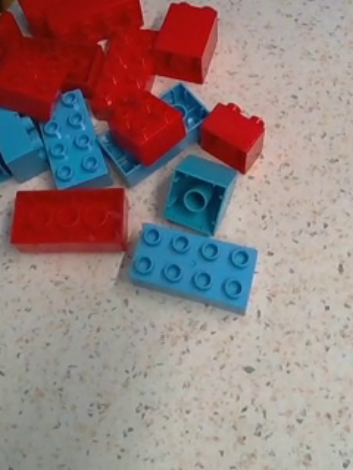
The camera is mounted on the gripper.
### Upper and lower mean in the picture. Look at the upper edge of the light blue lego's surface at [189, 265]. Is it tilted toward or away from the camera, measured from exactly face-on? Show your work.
Normal (right, down, forward): (-0.07, -0.29, -0.95)
Result: Away from the camera.

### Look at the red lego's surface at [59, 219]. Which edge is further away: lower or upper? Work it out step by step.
Normal (right, down, forward): (-0.04, -0.29, -0.95)
Result: The upper edge.

